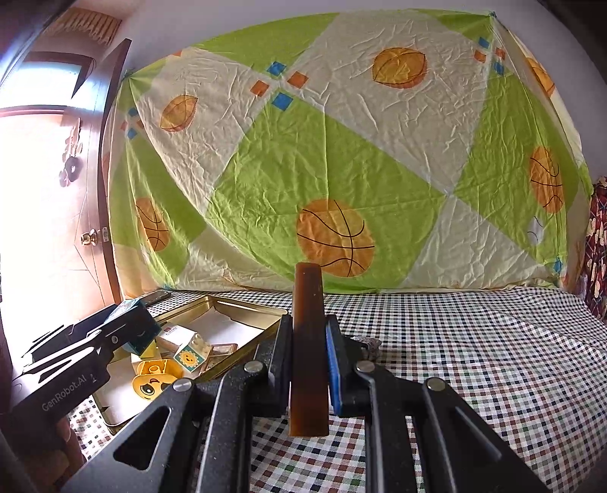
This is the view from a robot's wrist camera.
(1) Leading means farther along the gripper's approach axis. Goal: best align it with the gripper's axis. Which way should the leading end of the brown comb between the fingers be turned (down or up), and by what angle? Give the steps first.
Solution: Ends: upper (x=308, y=262); lower (x=309, y=437)
Axis, lower to upper (right, down, forward): x=0.01, y=-0.66, z=0.75
Fingers: x=0.01, y=-0.20, z=0.98
Result: turn it 30° down
